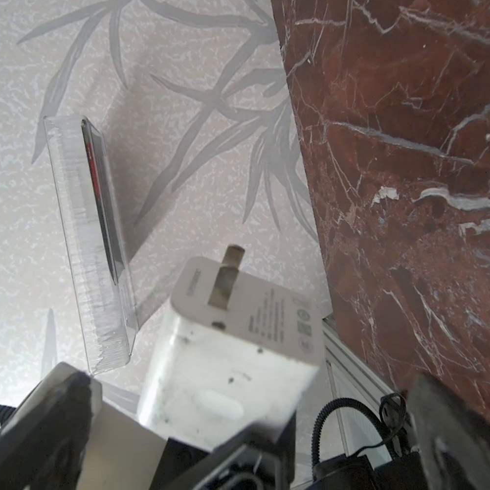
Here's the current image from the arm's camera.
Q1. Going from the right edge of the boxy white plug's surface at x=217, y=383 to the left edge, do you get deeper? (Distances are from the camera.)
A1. yes

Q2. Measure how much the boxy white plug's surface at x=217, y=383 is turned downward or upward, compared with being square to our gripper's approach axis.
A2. upward by 3°

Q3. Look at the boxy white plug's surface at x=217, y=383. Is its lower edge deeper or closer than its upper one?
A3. deeper

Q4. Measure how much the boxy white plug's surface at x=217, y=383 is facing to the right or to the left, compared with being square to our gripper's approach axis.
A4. to the left by 9°

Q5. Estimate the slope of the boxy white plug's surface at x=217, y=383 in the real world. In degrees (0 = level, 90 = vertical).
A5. 67°

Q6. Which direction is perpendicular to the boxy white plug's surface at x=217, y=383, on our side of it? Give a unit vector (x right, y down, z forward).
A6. x=-0.16, y=0.50, z=-0.85

